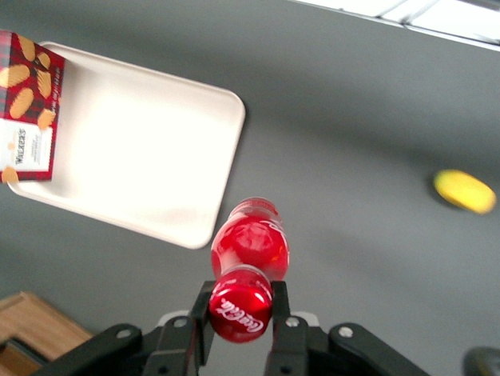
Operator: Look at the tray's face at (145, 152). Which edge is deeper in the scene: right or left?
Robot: left
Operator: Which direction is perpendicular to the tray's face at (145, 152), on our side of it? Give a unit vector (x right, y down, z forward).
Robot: [-0.09, 0.06, -0.99]
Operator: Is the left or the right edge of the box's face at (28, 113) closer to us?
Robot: left
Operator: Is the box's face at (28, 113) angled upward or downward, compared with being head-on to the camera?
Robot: down
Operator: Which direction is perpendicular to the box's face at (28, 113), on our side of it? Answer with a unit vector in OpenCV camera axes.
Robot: [0.98, 0.19, -0.06]
